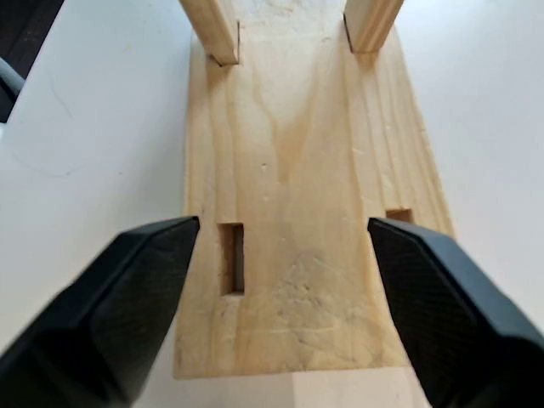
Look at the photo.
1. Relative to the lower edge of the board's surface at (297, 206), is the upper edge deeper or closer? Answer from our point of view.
deeper
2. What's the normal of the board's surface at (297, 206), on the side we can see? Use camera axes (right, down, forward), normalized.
[-0.03, -0.33, -0.94]
